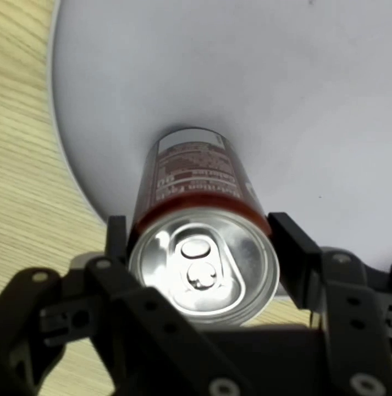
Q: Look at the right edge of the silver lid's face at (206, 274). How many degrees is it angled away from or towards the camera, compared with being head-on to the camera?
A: 5° away
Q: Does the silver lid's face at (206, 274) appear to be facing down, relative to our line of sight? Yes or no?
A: yes
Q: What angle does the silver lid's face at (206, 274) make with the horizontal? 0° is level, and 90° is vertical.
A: 7°
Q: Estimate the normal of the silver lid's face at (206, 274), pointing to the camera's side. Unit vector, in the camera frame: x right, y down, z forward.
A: [0.05, 0.30, -0.95]
